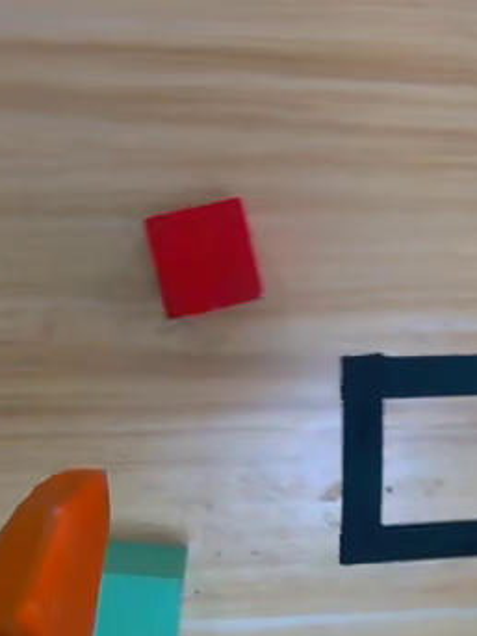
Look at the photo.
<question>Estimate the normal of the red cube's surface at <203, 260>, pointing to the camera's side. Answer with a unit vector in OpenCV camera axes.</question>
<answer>[-0.01, 0.05, -1.00]</answer>
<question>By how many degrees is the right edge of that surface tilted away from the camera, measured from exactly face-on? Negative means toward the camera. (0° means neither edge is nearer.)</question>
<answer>-3</answer>
